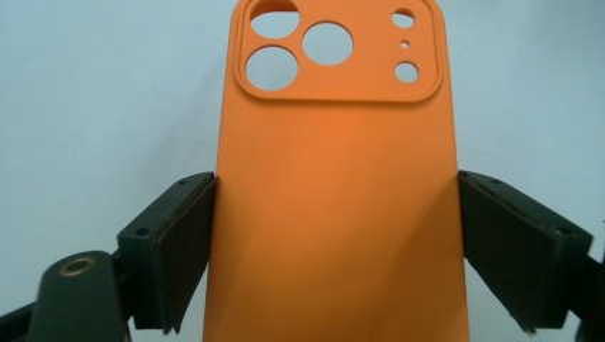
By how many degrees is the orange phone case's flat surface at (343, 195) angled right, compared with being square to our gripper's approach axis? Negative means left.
0
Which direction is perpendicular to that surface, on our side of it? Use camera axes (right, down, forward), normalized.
x=0.00, y=-0.19, z=-0.98
